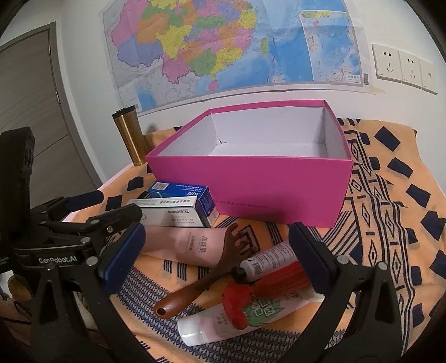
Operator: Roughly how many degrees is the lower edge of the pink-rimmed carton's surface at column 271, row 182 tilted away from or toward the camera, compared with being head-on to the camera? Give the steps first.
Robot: Normal (right, down, forward): (-0.39, 0.63, -0.67)
Result: 40° away
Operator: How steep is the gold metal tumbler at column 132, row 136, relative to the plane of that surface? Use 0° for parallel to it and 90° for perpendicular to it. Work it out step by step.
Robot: Ends: lower column 143, row 164; upper column 122, row 108
Axis, upper to lower (right, down, forward): (0.16, 0.79, 0.59)
Other normal: (-0.39, 0.63, -0.67)
Result: 2°
